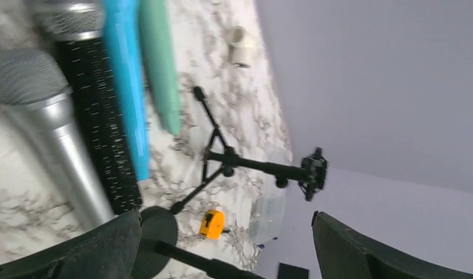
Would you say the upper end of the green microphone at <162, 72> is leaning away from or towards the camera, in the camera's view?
Towards.
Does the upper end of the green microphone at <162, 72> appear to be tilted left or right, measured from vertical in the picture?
Left.
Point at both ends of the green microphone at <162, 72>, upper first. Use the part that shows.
<150, 0> and <171, 135>
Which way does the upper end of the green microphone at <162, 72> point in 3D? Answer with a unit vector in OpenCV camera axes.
(-0.02, -0.88, -0.47)
